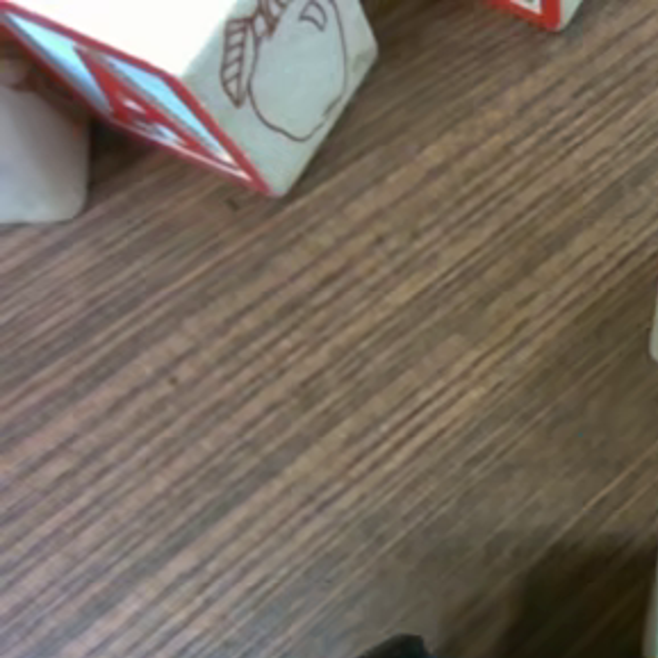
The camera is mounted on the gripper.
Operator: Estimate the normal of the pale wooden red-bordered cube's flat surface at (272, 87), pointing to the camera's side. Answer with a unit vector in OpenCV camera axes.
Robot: [0.82, 0.41, -0.41]
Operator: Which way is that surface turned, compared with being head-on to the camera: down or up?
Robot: down
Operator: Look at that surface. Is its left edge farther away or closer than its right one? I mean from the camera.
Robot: closer
